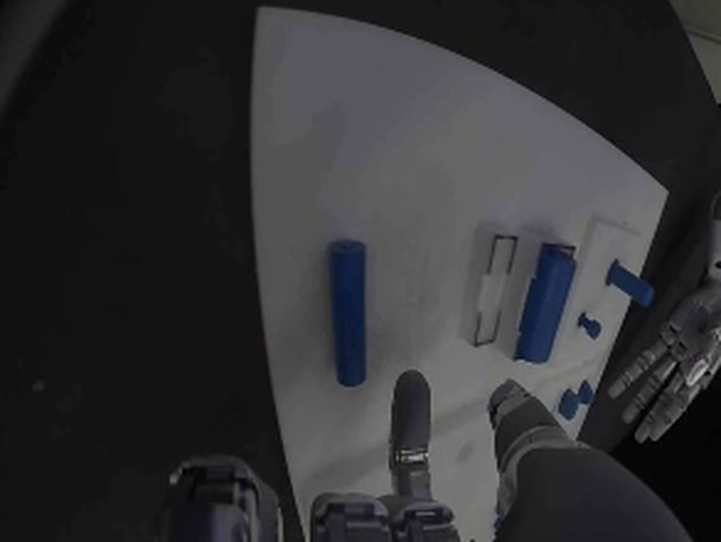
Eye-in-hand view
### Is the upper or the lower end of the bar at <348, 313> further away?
lower

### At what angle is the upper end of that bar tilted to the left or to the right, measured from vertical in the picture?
2° left

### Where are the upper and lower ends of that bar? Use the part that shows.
<347, 240> and <352, 386>

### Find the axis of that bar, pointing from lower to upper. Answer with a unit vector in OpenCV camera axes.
[-0.01, -0.94, -0.33]

